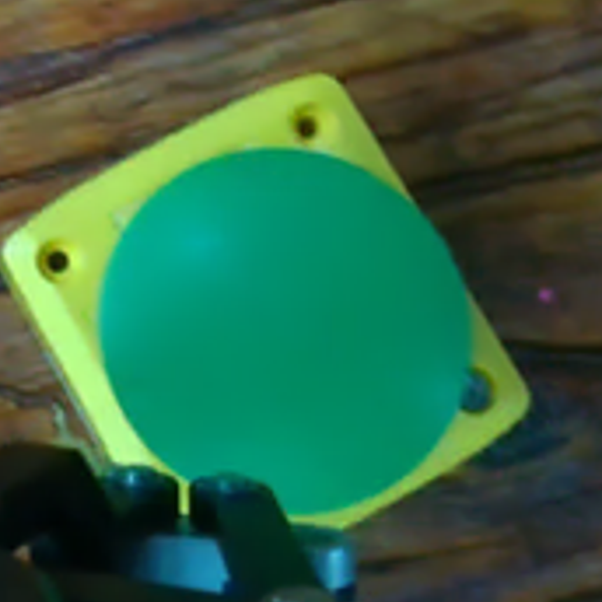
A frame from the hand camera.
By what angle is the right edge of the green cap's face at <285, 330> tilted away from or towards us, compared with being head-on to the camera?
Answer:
9 deg away from us
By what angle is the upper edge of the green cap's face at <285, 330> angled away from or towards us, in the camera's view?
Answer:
3 deg towards us
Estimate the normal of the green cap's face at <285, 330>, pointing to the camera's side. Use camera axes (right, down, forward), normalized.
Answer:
x=0.17, y=0.04, z=-0.99
